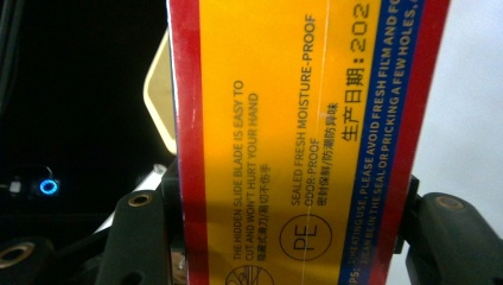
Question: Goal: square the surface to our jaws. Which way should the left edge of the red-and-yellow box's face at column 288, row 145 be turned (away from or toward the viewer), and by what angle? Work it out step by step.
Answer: Normal (right, down, forward): x=0.00, y=0.30, z=-0.95
Line between the fingertips: x=1.00, y=0.01, z=0.01
Result: Turn it toward the viewer by 1 degree

